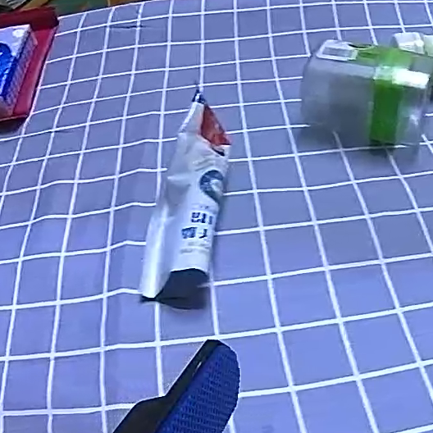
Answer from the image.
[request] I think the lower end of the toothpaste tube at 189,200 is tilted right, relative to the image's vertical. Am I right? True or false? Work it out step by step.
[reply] Ends: lower 170,305; upper 215,95
Result: False
